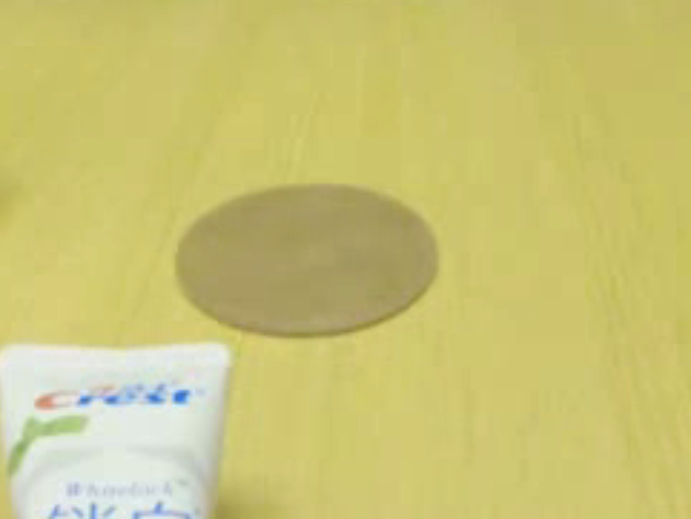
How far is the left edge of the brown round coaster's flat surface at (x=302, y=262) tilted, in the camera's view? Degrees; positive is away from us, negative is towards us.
4

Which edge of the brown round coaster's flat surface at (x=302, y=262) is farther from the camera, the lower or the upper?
upper

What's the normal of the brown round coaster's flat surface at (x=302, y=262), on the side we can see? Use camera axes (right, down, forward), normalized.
x=-0.02, y=-0.78, z=-0.62

